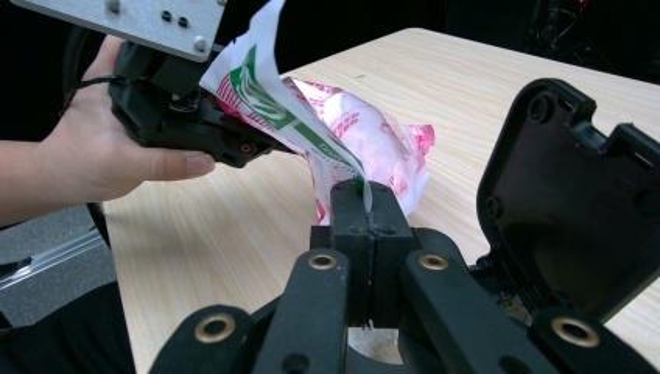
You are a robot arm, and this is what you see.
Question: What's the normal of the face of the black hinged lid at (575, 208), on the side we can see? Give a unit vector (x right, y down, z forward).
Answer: x=-1.00, y=0.05, z=-0.05

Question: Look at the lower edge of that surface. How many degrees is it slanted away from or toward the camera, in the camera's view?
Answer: away from the camera by 6 degrees

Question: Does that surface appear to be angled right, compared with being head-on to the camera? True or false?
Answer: false

